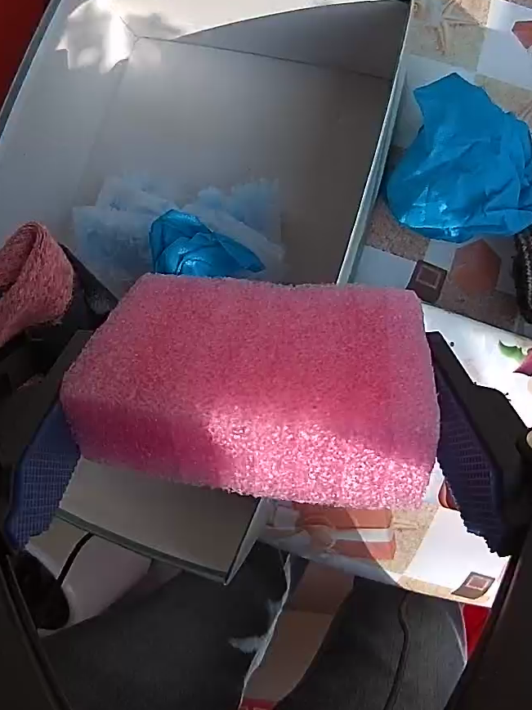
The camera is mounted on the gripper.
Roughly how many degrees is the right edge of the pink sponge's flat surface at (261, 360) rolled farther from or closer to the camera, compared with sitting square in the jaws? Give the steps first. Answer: Normal (right, down, forward): (-0.03, -0.71, -0.70)
Line between the fingertips: (1.00, 0.00, 0.02)
Result: 3 deg closer to the camera.
